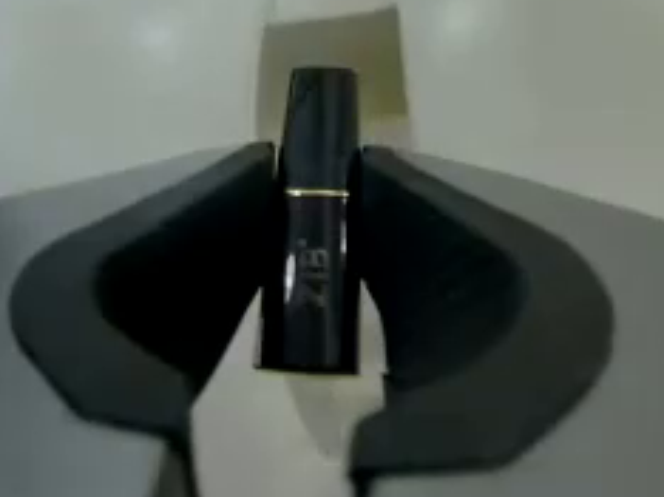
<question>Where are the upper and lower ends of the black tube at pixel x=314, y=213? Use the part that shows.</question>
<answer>x=327, y=68 and x=300, y=372</answer>
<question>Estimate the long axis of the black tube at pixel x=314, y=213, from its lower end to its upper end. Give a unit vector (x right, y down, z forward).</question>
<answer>(0.07, -0.99, 0.11)</answer>
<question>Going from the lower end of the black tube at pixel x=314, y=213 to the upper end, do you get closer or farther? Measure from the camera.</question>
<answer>farther</answer>
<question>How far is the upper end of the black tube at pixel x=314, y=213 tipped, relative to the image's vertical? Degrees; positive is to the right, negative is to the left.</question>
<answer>5</answer>
